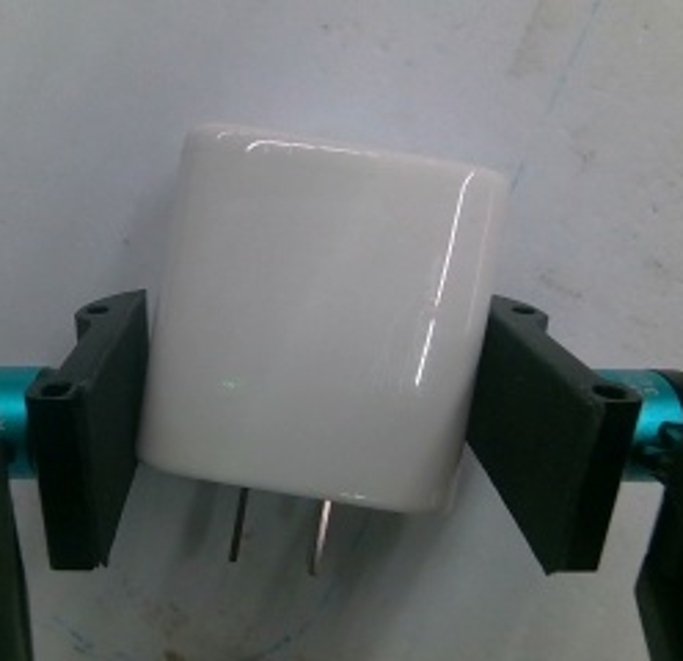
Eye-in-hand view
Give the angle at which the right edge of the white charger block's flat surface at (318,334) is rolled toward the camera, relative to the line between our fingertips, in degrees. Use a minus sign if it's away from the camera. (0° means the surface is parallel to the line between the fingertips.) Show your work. Normal (right, down, forward): (0.12, 0.05, -0.99)
Line between the fingertips: (0.99, 0.00, 0.15)
Result: 1
